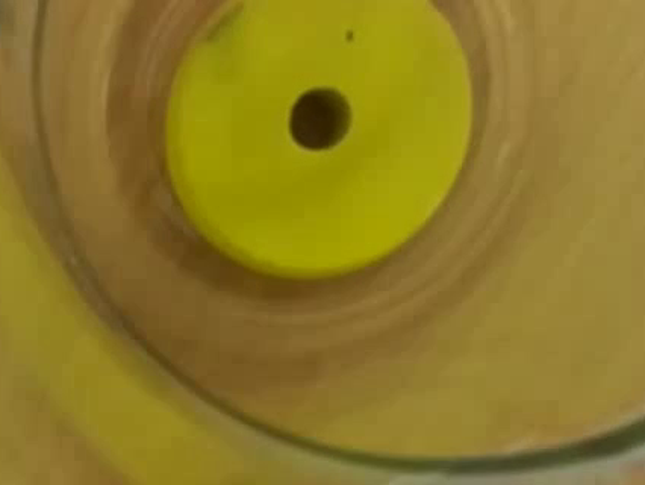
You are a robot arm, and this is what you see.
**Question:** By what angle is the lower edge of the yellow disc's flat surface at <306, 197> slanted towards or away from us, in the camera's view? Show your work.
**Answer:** Normal (right, down, forward): x=0.23, y=0.05, z=-0.97
Result: away from us by 1 degree

